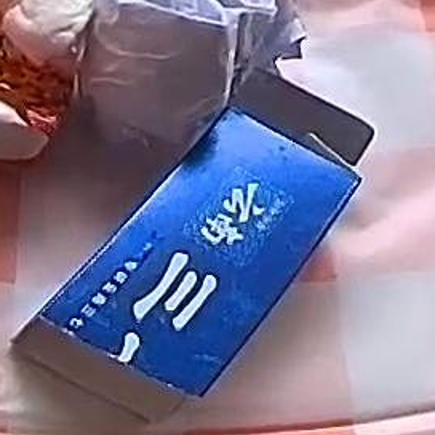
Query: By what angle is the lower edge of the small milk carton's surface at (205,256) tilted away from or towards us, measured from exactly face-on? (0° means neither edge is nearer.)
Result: towards by 23 deg
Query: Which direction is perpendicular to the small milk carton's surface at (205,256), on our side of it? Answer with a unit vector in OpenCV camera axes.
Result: [0.16, -0.43, -0.89]
